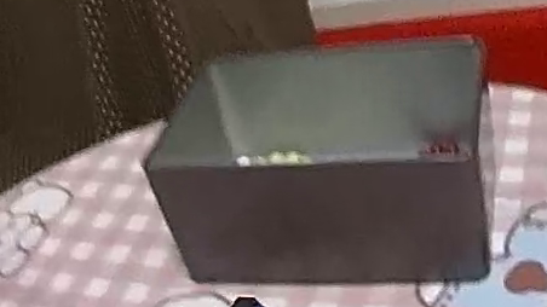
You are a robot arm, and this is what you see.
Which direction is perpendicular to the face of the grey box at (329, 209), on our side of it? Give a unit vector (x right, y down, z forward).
x=-0.25, y=0.60, z=-0.76

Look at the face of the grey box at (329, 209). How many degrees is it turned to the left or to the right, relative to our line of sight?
Left by 14°.

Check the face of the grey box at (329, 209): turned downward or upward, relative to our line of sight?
Down.

